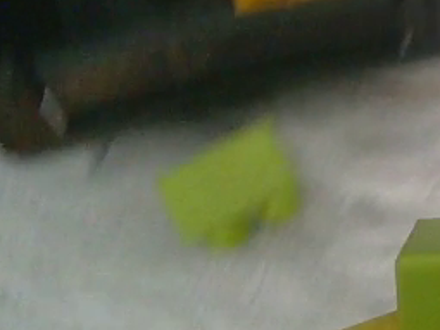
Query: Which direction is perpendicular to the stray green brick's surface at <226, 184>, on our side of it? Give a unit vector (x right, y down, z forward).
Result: [-0.19, -0.13, -0.97]
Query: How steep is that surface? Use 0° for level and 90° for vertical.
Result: 1°
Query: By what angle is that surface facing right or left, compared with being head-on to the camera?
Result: 11° left
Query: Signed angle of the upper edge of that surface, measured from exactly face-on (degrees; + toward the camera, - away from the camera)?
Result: -6
